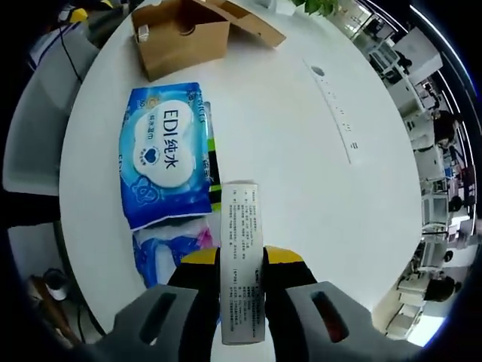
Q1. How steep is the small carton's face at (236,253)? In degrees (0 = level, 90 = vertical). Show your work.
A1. Normal (right, down, forward): (0.05, -0.44, -0.89)
Up: (0.20, -0.17, -0.96)
Result: 18 deg

